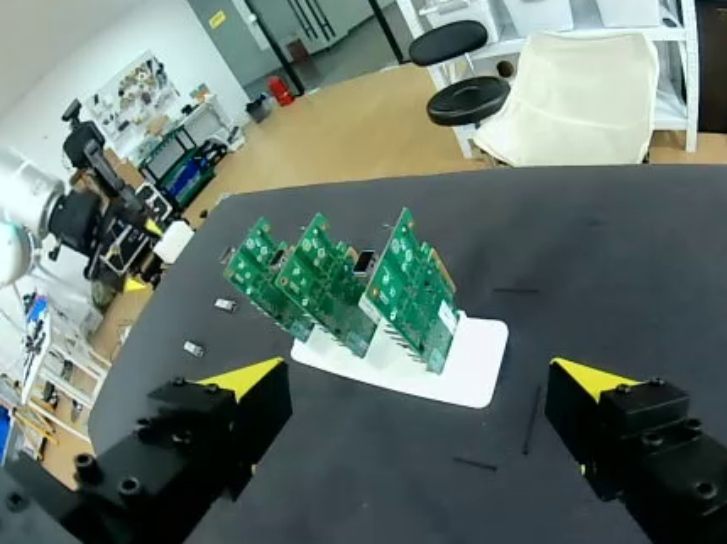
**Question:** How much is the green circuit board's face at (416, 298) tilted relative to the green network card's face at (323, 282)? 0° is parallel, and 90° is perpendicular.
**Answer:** 2 deg

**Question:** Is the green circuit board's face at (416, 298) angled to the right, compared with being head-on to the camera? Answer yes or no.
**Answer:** yes

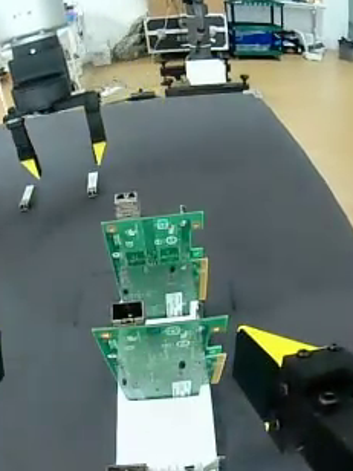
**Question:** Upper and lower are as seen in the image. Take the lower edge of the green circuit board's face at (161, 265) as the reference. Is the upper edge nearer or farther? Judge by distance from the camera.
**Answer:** nearer

